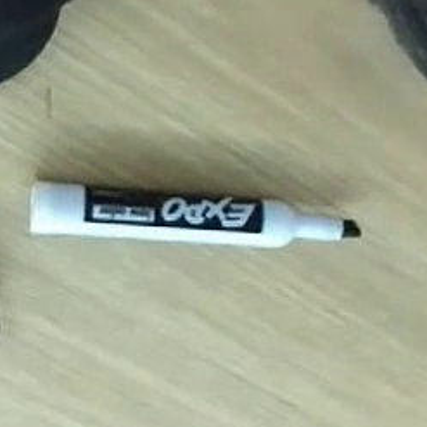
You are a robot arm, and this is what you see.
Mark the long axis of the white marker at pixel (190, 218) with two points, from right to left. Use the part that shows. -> (360, 230) and (29, 207)
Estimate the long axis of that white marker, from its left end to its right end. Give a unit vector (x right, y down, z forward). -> [0.97, 0.07, 0.25]
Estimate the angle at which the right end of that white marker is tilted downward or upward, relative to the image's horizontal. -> Downward by 4 degrees
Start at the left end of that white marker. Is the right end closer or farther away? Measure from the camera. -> Farther away
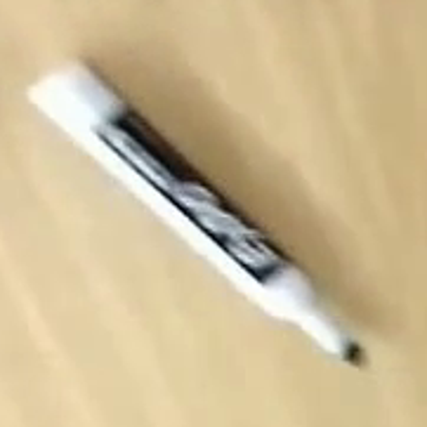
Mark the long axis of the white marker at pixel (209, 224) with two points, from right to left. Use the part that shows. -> (360, 361) and (45, 74)
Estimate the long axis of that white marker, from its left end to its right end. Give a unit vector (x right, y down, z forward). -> [0.71, 0.70, 0.06]
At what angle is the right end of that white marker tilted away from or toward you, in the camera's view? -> Away from me by 4 degrees
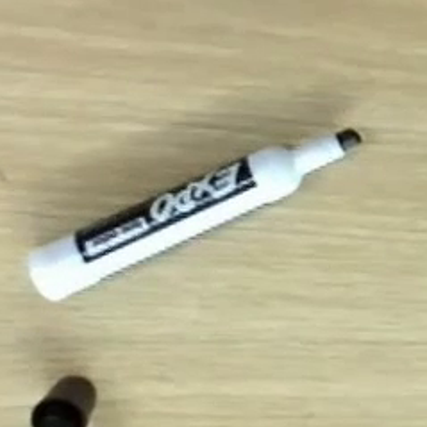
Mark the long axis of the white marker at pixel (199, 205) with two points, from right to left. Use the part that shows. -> (359, 134) and (31, 280)
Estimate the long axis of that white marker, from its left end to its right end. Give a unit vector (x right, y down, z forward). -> [0.89, -0.42, -0.20]
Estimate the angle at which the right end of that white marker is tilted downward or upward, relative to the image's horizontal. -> Upward by 24 degrees
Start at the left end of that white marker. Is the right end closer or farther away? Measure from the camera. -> Closer
